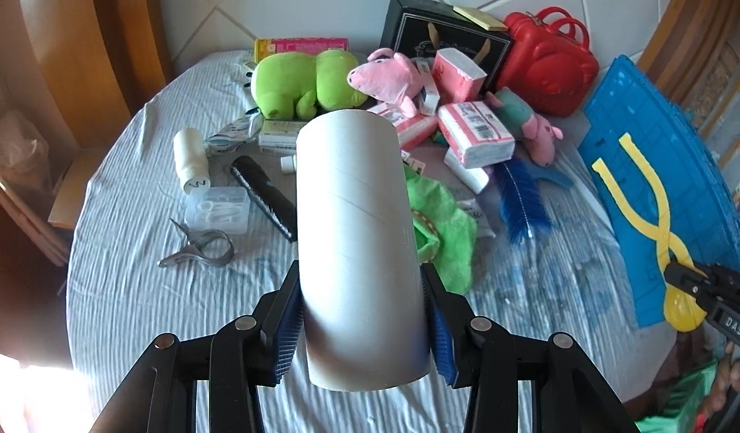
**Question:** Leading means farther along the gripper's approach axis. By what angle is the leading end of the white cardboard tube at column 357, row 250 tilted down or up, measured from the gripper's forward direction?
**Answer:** Up by 53°.

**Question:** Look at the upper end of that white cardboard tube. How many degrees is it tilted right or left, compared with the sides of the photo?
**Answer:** Left by 8°.

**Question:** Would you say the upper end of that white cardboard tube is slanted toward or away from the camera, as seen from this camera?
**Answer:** Away.

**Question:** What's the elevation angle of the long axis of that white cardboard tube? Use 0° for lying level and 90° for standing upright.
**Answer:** 11°.

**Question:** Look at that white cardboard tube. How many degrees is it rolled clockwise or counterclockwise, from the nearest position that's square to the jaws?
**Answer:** Counterclockwise by 10°.

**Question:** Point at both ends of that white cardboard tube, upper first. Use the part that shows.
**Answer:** column 339, row 110 and column 378, row 389

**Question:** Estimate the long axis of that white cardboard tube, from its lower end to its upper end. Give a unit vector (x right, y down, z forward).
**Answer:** [-0.15, -0.95, 0.29]

